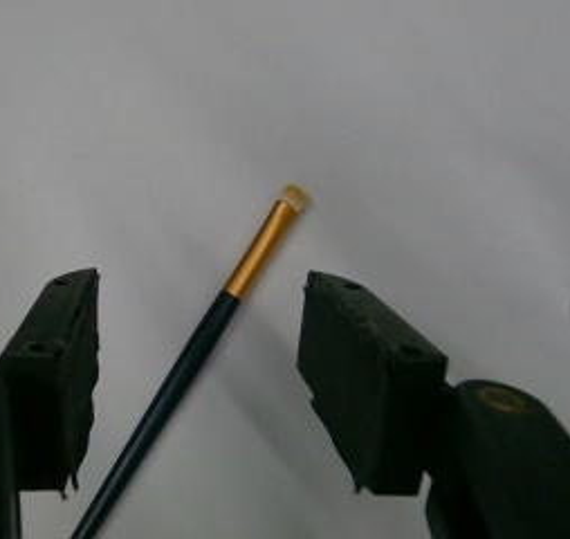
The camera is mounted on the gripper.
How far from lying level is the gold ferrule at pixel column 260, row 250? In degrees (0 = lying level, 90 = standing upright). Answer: 2°
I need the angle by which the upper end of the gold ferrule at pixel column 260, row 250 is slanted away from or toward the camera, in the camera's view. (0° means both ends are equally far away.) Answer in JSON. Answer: {"direction": "away", "degrees": 15}
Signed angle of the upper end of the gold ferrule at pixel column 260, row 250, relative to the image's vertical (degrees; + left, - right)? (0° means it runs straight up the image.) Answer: -32
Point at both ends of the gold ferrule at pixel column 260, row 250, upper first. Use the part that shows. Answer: column 289, row 204 and column 232, row 295
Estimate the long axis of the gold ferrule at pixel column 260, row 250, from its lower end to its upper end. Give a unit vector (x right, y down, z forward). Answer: (0.50, -0.83, 0.25)
